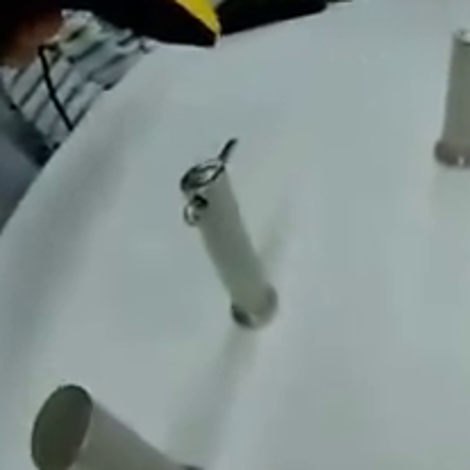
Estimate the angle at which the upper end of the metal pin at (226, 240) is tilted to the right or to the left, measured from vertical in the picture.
Left by 24°.
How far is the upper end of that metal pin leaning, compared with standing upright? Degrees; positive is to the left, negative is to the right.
2
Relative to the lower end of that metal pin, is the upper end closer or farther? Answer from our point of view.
Closer.
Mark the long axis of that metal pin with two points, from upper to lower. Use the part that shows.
(192, 158) and (266, 322)
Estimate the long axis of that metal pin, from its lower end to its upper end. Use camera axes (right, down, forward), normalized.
x=-0.34, y=-0.70, z=-0.63
